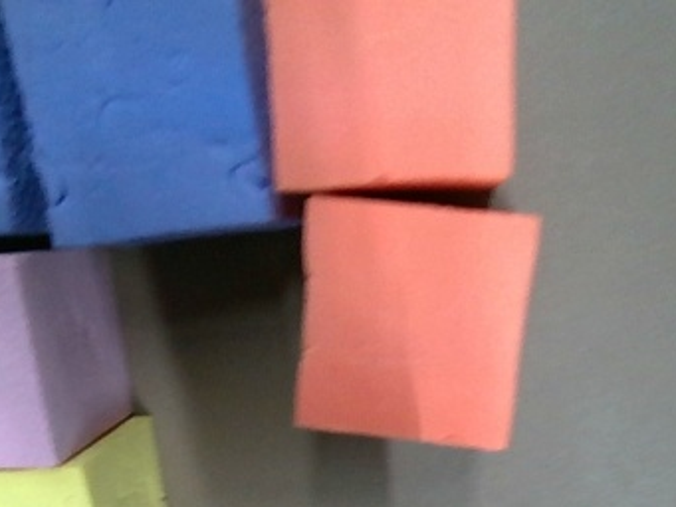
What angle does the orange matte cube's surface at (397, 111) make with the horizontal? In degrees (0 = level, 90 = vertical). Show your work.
Normal (right, down, forward): [-0.11, 0.05, -0.99]
Up: [-0.13, 0.03, -0.99]
Result: 1 degree
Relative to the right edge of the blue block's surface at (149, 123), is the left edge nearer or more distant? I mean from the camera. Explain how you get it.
Normal (right, down, forward): [-0.13, 0.03, -0.99]
Result: more distant
